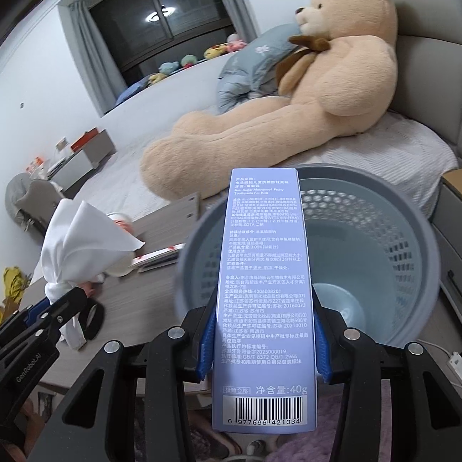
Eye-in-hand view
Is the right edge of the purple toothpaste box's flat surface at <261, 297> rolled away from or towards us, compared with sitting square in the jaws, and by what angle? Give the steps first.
Normal (right, down, forward): (-0.13, -0.57, -0.81)
Line between the fingertips: (0.99, 0.00, -0.15)
Result: 0 deg
